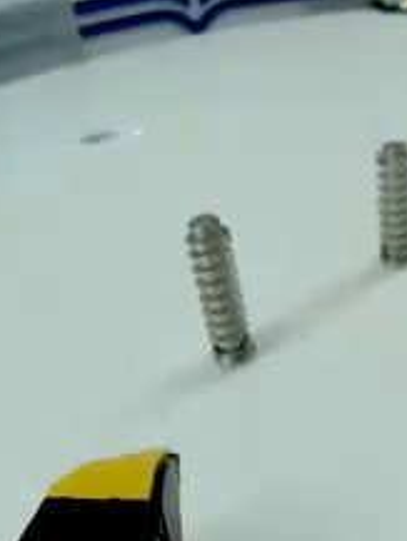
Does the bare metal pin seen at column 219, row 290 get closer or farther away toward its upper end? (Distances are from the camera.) closer
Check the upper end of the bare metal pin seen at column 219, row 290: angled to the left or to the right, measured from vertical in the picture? left
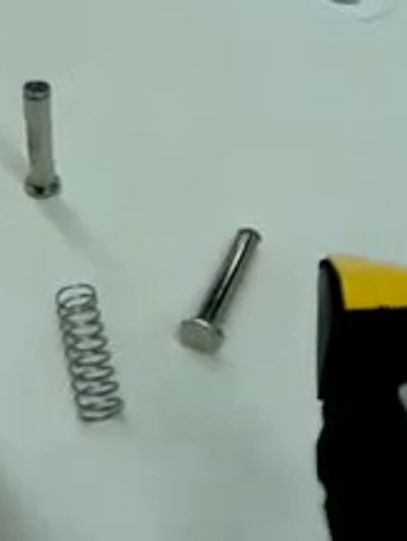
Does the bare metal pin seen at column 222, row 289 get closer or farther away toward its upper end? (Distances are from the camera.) farther away
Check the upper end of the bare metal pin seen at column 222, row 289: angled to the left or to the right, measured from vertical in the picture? right
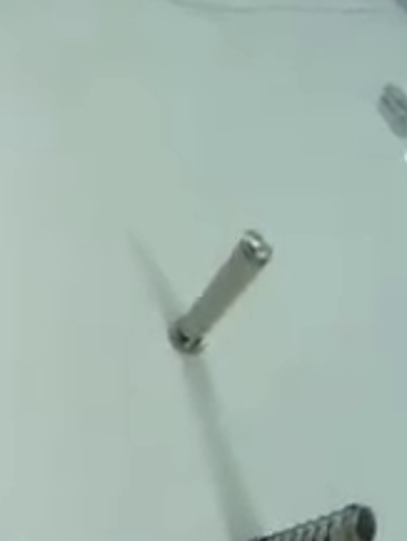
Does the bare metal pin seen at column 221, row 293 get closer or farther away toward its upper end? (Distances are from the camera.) closer
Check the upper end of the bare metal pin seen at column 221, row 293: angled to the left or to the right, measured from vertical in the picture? right
